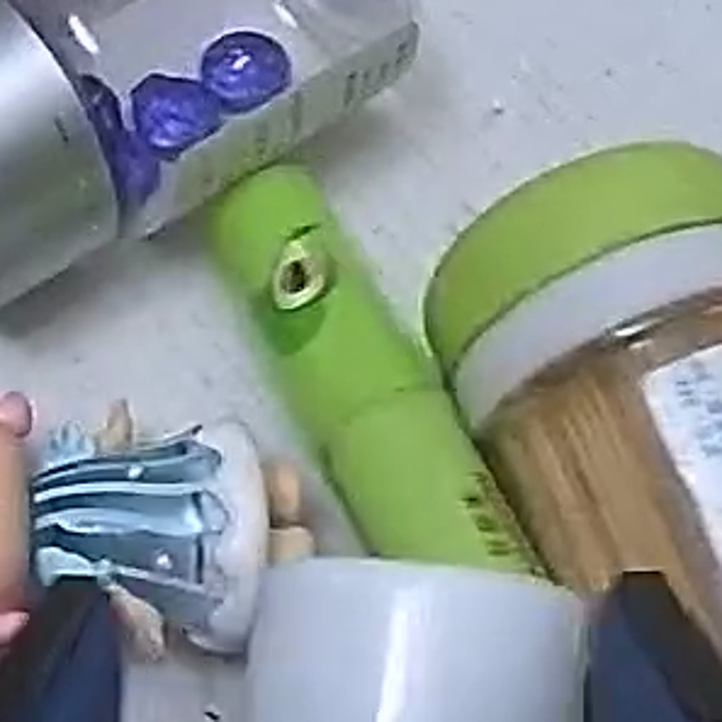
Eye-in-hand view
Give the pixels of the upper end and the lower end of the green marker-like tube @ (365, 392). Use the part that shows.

(239, 180) and (491, 603)

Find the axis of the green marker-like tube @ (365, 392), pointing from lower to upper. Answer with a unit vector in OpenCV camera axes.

x=-0.43, y=-0.73, z=0.53

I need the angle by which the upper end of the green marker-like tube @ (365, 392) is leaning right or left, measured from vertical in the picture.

Left by 31°

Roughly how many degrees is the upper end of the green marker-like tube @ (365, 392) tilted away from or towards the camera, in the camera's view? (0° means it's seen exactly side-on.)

Away by 32°

